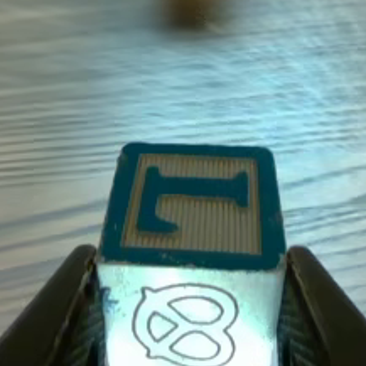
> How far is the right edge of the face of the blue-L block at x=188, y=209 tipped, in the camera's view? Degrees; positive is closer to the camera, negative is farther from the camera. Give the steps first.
Normal (right, down, forward): [0.02, -0.71, -0.71]
Result: -2
